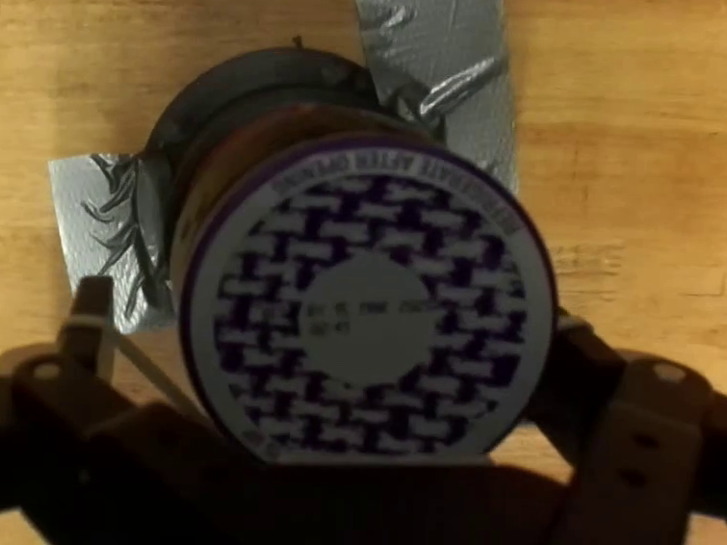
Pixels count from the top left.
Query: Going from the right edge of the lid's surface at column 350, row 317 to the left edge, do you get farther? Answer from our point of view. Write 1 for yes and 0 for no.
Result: 0
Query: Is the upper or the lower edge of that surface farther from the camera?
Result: Lower.
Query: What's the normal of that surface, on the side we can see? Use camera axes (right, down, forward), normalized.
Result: x=0.21, y=0.28, z=-0.94
